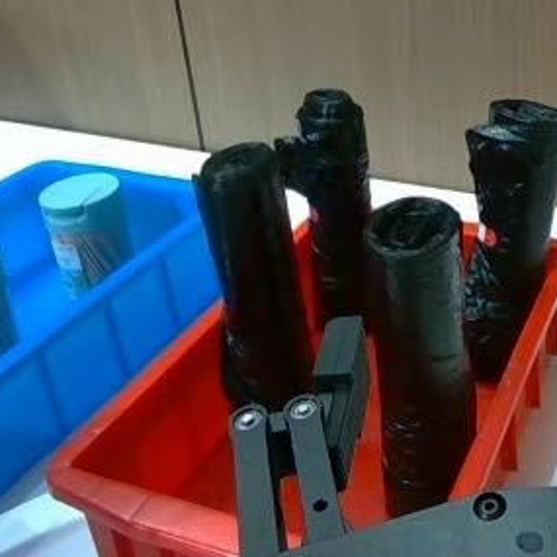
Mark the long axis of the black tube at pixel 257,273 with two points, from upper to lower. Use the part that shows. 240,143 and 275,410
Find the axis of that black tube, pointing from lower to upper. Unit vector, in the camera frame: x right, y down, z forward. [-0.13, -0.86, -0.49]
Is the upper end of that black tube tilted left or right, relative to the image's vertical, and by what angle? left by 7°
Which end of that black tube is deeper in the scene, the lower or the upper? lower
